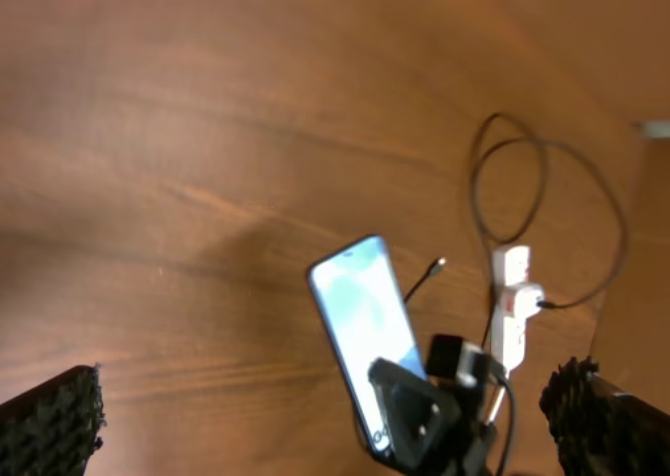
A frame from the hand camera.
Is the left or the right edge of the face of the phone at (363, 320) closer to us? the left edge
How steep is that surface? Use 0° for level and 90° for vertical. 11°
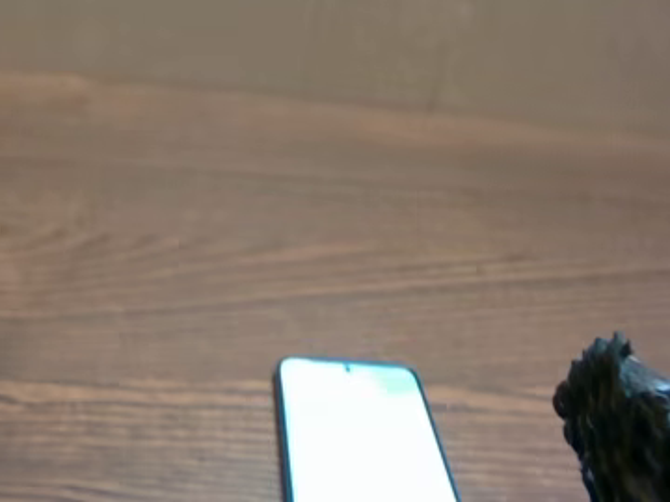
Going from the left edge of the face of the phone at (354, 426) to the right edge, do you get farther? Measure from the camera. yes
